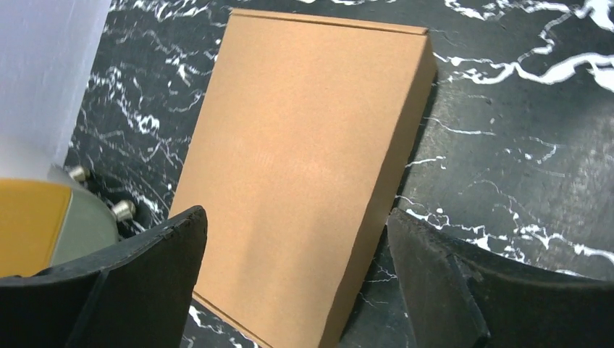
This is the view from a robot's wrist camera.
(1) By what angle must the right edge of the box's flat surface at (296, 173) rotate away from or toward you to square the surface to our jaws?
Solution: Turn it 26° away from me.
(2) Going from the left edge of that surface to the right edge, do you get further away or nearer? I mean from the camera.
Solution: Nearer.
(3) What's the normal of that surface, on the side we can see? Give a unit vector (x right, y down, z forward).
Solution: (-0.43, -0.09, -0.90)
